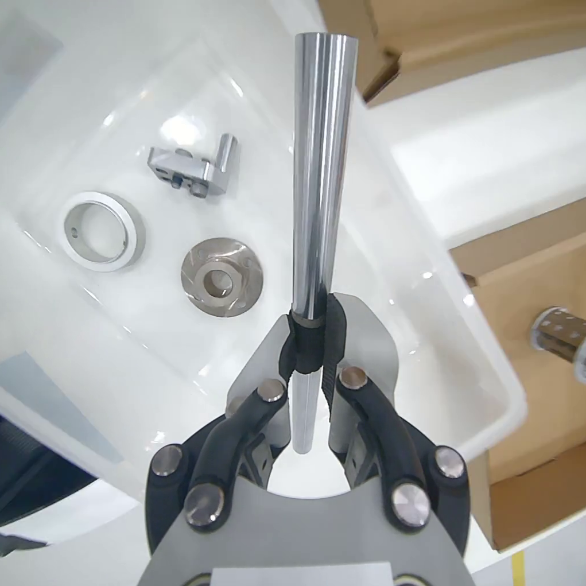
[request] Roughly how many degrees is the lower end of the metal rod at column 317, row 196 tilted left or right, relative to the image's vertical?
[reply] left by 3°
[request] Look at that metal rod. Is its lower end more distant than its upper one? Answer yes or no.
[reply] yes
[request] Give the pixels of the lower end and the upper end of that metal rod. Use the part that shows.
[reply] column 309, row 322 and column 327, row 33
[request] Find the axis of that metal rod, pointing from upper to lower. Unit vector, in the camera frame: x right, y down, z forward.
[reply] x=-0.01, y=0.83, z=0.56
